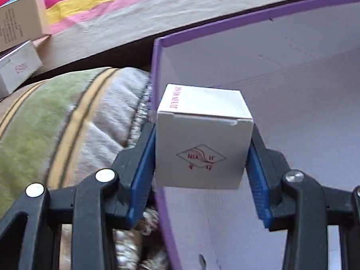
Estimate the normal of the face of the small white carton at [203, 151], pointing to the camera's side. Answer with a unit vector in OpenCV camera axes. x=-0.15, y=0.47, z=-0.87
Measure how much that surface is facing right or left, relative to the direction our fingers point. left by 4 degrees
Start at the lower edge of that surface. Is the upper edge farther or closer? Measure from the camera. closer
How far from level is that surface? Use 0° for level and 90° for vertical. 47 degrees
